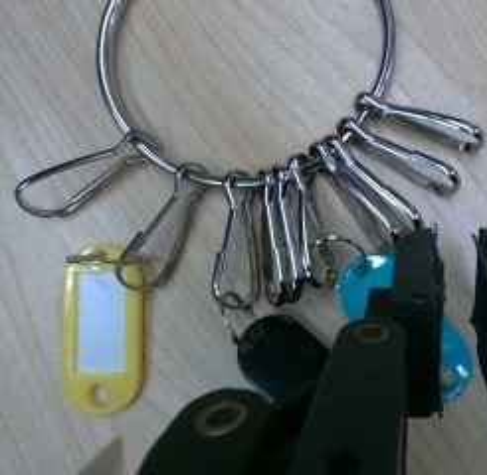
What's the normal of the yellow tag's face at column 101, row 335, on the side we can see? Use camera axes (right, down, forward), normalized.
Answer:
x=-0.33, y=-0.05, z=-0.94
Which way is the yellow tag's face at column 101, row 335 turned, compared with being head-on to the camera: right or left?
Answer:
Left
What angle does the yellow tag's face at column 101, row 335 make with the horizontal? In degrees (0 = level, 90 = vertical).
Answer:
0°
